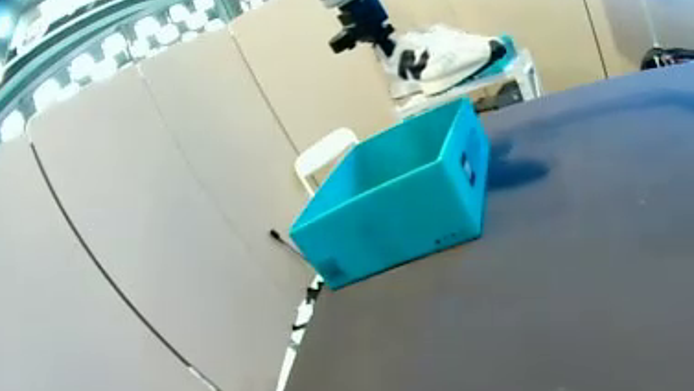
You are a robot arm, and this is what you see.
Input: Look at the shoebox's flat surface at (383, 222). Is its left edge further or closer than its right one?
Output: Further
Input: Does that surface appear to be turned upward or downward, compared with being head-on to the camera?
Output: Down
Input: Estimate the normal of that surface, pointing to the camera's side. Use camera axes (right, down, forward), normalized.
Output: x=-0.29, y=0.51, z=-0.81
